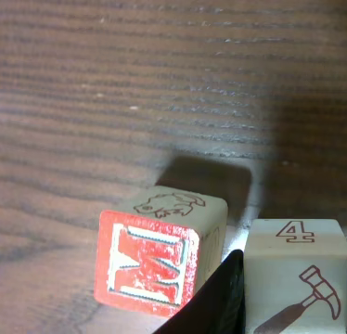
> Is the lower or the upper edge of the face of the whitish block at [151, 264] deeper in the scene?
lower
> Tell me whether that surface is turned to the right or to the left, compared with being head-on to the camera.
left
